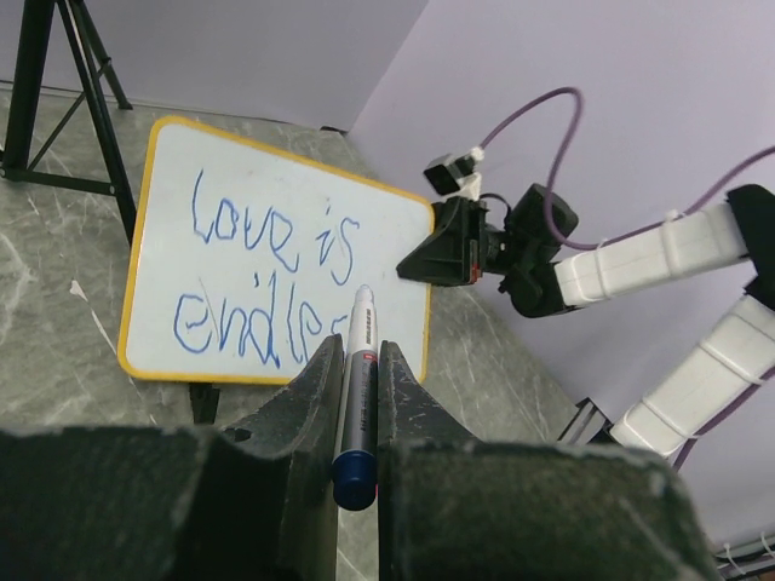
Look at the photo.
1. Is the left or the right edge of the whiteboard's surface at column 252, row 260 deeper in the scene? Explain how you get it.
Normal (right, down, forward): [0.61, -0.07, -0.79]
Result: right
